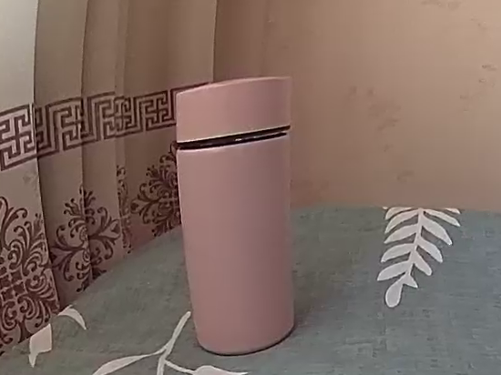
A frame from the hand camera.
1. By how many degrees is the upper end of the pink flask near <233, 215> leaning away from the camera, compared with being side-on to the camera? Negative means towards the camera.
-14
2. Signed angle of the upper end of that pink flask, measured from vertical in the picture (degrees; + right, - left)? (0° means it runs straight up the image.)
-4
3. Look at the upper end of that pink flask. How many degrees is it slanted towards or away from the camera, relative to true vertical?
0°
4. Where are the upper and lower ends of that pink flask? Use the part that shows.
<228, 80> and <248, 352>
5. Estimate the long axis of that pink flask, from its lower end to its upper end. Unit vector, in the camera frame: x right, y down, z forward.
[-0.10, -0.98, -0.19]
